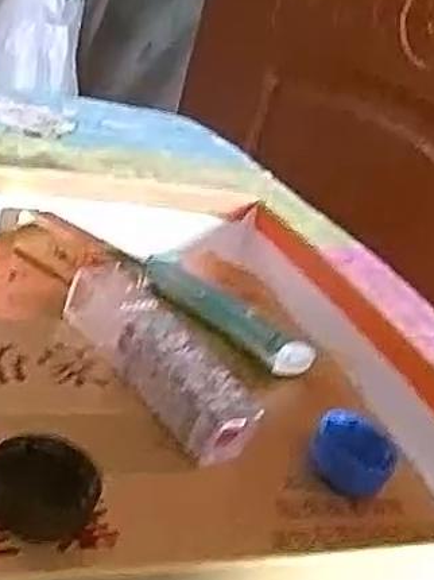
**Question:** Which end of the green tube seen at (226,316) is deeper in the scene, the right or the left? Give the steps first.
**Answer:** Ends: right (307,375); left (142,261)
Axis, left to right (right, down, forward): [0.66, 0.42, -0.63]
Result: left

